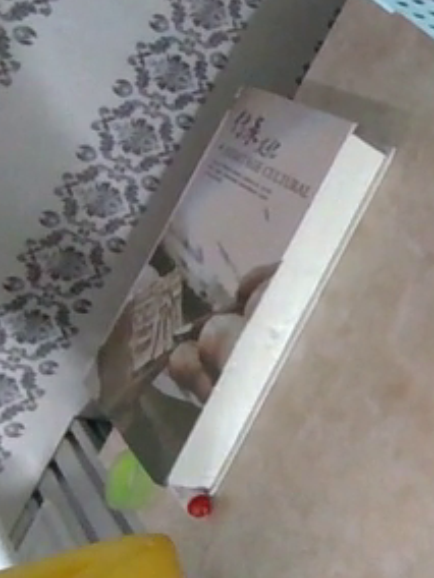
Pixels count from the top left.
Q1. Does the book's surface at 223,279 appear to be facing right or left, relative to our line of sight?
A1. Left.

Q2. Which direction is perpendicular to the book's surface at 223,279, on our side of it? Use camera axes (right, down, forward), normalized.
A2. (-0.80, -0.33, -0.50)

